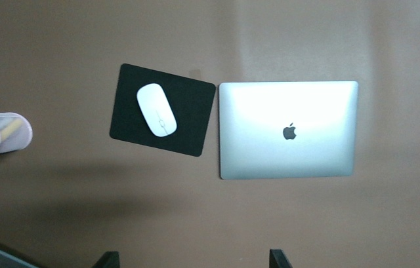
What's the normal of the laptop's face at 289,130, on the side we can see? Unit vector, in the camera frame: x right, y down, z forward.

(0.03, 0.06, -1.00)

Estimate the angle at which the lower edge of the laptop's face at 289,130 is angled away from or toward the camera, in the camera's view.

away by 3 degrees

